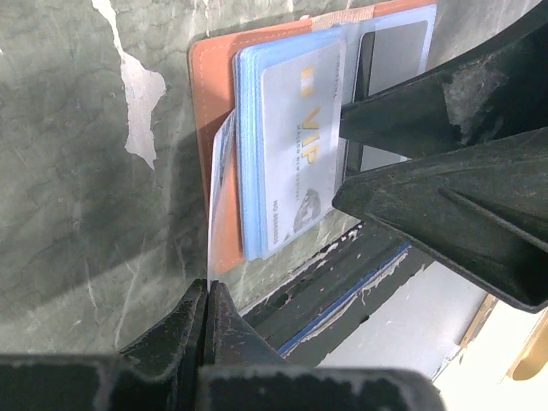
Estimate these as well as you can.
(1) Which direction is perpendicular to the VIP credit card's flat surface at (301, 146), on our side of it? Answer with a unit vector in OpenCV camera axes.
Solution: [0.71, 0.37, -0.59]
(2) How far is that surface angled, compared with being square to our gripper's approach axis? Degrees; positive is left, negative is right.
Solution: -42
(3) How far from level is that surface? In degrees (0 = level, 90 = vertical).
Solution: 2°
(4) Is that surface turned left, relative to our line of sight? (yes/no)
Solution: no
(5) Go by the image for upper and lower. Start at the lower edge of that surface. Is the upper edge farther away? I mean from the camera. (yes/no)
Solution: no
